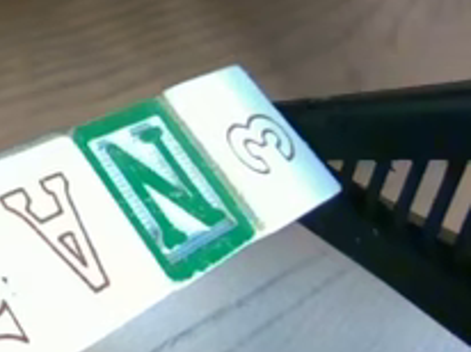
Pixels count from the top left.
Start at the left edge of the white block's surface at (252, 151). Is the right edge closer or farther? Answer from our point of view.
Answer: Farther
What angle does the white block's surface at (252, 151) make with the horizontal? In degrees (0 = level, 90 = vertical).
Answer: 29 degrees
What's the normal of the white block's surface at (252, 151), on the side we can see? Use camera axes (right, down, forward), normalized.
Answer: x=0.74, y=-0.42, z=-0.53
